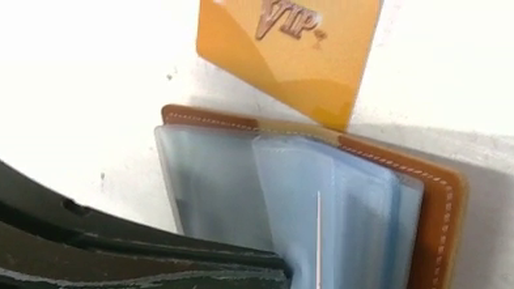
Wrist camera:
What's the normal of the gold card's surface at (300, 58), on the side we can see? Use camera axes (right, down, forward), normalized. (-0.75, 0.11, -0.65)
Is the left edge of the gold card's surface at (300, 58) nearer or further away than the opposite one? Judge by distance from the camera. further away
